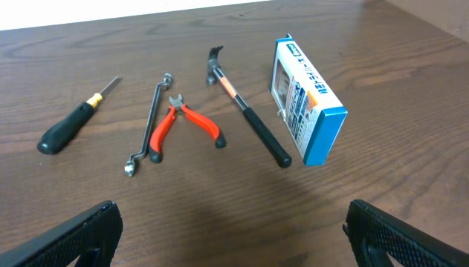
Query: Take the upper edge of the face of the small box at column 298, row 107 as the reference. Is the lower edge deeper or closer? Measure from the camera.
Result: Deeper.
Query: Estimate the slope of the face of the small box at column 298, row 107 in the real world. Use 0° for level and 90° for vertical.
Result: 89°.
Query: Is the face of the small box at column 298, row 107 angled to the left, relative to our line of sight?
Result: Yep.
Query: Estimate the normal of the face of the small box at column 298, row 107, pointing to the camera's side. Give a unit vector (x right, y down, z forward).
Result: x=-0.98, y=0.15, z=-0.14
